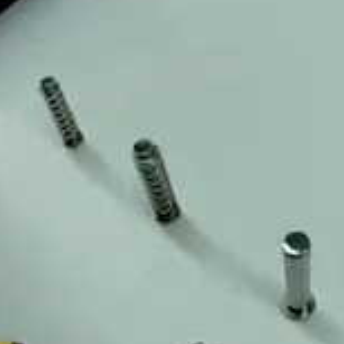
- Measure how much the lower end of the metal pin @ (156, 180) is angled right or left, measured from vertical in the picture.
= 20° right.
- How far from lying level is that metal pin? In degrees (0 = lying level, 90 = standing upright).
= 89°.
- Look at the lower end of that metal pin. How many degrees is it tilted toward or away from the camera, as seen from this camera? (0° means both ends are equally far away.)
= 44° away.
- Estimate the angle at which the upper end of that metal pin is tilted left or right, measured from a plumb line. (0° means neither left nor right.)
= 0°.
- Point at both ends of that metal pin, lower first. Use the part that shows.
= (171, 221) and (141, 139)
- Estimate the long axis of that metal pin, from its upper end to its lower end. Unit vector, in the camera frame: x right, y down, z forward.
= x=0.23, y=0.69, z=0.68
